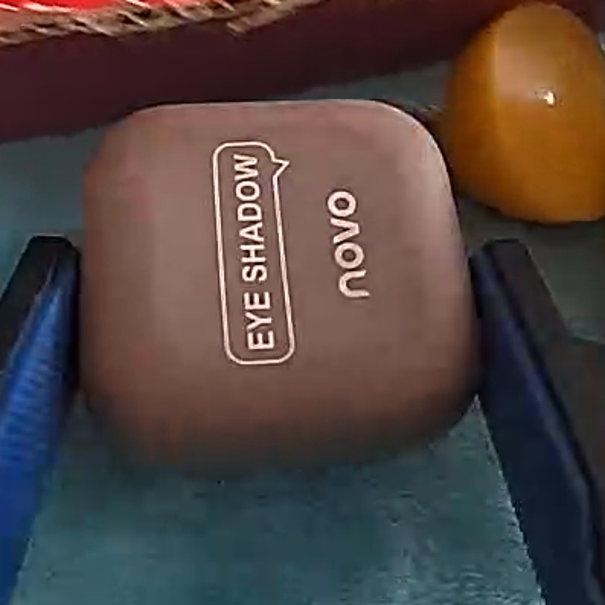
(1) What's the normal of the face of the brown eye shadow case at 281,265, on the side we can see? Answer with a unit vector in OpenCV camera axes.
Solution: (0.10, -0.39, -0.92)
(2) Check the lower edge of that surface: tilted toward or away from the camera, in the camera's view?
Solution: toward
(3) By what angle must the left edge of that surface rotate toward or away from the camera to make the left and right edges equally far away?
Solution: turn it 5 degrees away from the camera
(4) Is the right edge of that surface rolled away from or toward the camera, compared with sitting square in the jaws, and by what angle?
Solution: 3 degrees away
